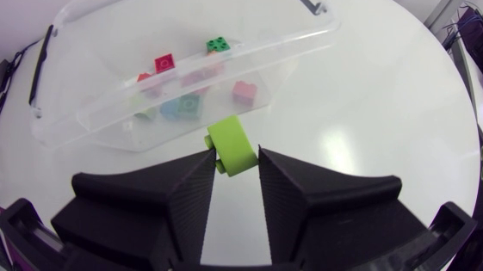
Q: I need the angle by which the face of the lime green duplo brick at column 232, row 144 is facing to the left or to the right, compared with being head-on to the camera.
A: 0 deg.
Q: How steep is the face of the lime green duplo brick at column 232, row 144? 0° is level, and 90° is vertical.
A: 17 deg.
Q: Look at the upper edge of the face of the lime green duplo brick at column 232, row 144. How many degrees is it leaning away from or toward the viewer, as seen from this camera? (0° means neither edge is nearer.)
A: Toward by 5 deg.
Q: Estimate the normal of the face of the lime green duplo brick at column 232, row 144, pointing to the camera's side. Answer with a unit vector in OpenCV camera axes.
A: (0.04, 0.04, -1.00)
